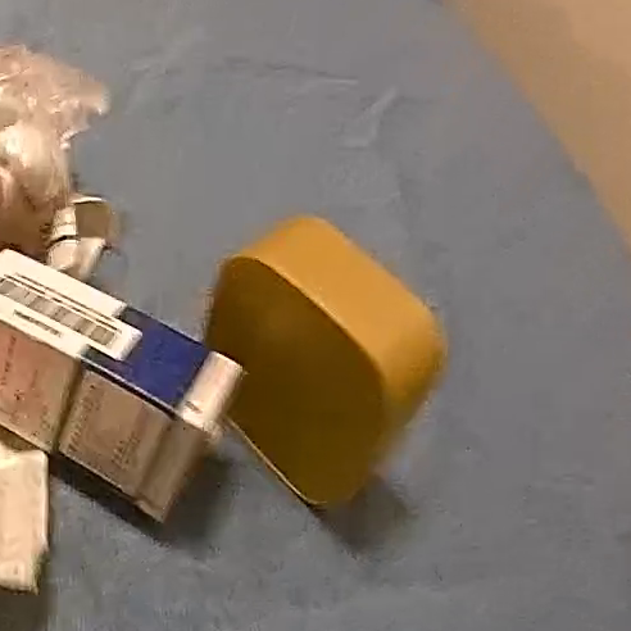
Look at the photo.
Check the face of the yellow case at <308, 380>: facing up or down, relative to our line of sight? down
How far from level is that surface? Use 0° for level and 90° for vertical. 88°
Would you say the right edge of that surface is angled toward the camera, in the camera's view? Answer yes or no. yes
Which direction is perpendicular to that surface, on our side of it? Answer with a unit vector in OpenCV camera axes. (-0.52, 0.40, -0.75)
